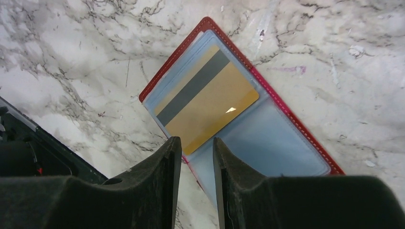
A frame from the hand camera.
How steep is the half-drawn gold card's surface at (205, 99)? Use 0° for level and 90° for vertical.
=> 2 degrees
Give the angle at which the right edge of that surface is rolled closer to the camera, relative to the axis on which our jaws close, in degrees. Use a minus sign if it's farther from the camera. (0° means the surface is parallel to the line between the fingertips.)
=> 26
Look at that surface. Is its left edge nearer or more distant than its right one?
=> More distant
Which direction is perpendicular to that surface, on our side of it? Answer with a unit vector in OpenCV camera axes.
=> [-0.44, 0.11, -0.89]
